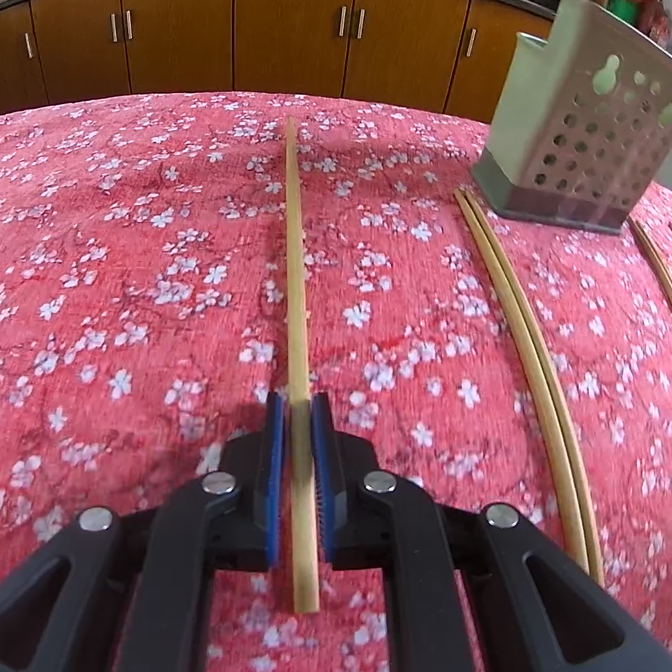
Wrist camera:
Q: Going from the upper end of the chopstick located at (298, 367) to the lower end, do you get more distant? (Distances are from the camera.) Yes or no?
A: no
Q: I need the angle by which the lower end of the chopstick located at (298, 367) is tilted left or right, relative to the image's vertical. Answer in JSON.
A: {"direction": "right", "degrees": 2}
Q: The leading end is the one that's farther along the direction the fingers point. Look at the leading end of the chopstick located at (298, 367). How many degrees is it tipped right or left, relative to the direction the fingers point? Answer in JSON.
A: {"direction": "left", "degrees": 1}
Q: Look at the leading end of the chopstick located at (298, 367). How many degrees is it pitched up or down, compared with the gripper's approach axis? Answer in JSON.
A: {"direction": "up", "degrees": 36}
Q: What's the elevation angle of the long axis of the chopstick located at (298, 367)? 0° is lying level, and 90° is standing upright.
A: 0°
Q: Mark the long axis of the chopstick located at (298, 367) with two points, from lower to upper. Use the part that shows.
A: (306, 613) and (290, 118)
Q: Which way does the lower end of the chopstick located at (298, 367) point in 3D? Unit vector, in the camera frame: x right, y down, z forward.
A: [0.08, 0.82, -0.56]
